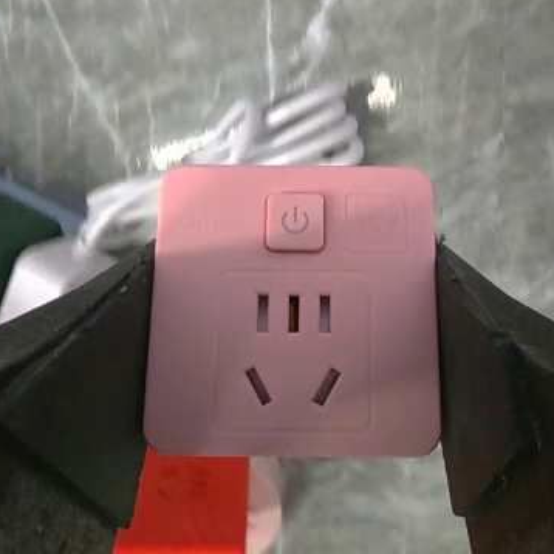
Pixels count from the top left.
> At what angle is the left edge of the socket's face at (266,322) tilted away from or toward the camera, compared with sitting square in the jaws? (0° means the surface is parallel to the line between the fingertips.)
0 degrees
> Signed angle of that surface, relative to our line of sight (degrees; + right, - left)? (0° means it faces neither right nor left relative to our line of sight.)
-6
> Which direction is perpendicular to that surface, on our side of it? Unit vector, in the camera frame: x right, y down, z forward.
x=-0.08, y=-0.11, z=-0.99
